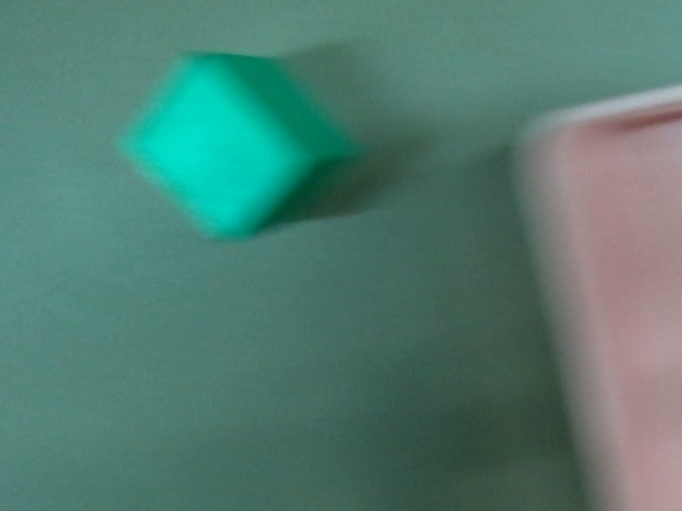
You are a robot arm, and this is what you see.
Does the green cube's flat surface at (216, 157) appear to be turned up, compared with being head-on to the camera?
no
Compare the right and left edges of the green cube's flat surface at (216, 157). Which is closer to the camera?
the right edge
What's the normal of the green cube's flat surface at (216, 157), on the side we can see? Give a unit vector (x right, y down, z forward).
x=-0.41, y=0.22, z=-0.88
